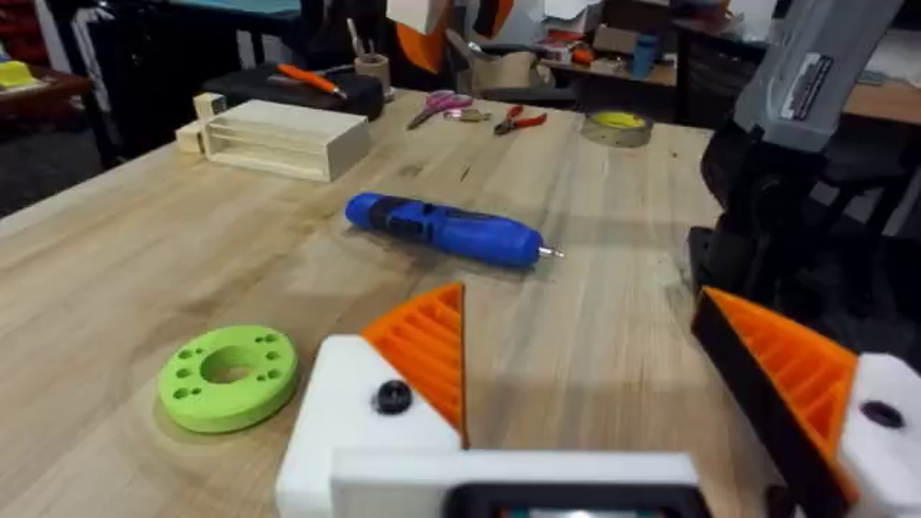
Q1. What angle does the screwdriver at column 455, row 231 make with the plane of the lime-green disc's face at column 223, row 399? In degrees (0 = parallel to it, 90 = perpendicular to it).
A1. 2 deg.

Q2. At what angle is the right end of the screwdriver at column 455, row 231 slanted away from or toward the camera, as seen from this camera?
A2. Toward the camera by 22 deg.

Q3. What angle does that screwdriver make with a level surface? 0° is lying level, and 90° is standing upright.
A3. 1 deg.

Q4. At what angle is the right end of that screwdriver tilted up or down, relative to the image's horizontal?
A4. Down by 14 deg.

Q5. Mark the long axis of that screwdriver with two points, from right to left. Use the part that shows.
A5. column 562, row 257 and column 347, row 204

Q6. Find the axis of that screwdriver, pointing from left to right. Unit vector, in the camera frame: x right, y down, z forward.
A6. [0.91, 0.24, -0.34]

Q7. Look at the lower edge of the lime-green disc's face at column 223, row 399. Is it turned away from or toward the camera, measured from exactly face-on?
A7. Toward the camera.

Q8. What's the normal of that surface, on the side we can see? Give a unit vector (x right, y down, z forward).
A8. [0.05, -0.83, -0.55]

